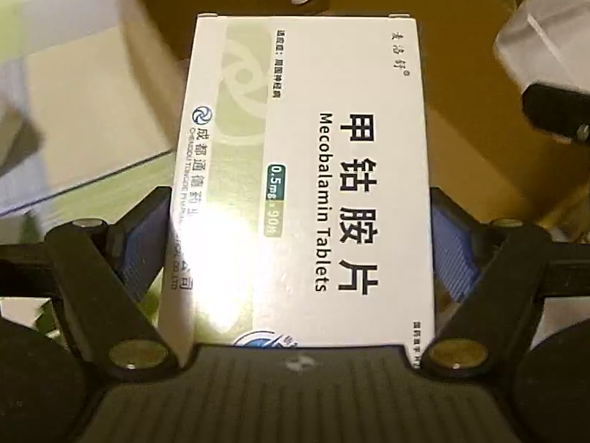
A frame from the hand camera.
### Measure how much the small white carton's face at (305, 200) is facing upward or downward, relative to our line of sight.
upward by 17 degrees

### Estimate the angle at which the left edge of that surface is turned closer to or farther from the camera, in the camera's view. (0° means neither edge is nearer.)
farther from the camera by 1 degree

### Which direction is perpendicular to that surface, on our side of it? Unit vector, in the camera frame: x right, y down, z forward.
x=-0.04, y=-0.25, z=-0.97

